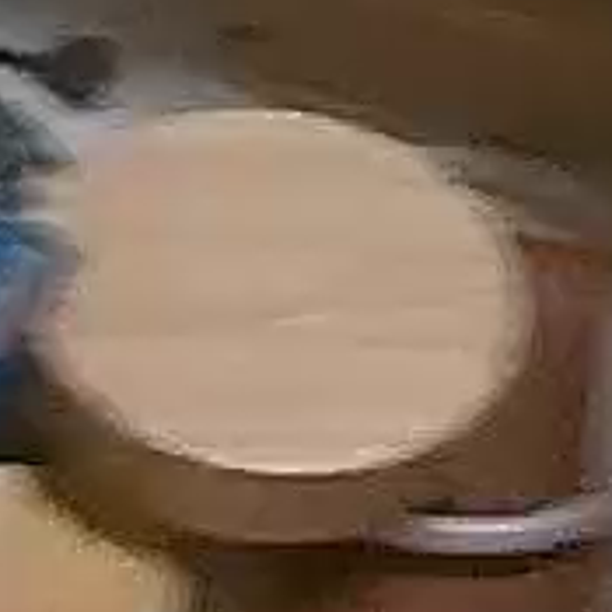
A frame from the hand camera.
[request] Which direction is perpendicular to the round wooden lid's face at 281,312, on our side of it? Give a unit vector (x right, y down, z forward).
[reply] (0.16, -0.60, -0.78)
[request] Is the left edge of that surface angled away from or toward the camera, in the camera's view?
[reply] Toward the camera
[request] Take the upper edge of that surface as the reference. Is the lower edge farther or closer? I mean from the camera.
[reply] Closer
